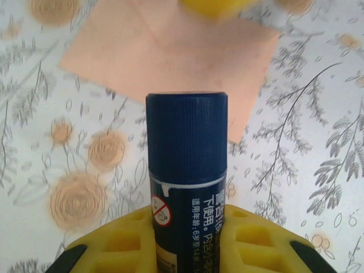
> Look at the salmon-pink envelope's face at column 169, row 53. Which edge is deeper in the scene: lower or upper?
upper
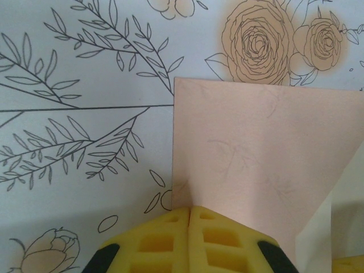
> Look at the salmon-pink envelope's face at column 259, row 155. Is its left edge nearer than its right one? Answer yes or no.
yes
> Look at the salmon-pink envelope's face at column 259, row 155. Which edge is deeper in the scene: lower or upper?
lower
